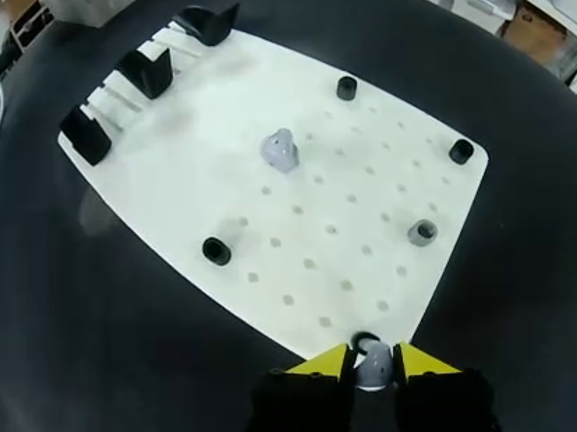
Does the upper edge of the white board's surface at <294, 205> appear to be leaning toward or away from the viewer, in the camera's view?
away
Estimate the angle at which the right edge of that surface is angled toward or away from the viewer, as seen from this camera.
3 deg toward
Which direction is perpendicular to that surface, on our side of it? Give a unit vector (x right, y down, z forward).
x=-0.08, y=-0.35, z=-0.93
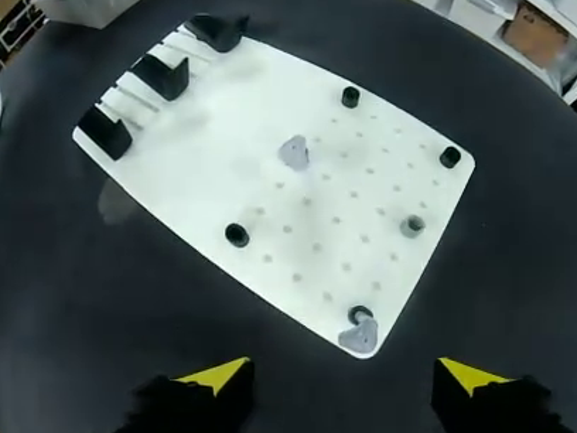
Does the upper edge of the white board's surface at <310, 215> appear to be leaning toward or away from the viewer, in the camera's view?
away
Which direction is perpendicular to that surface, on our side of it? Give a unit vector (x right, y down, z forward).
x=-0.05, y=-0.33, z=-0.94
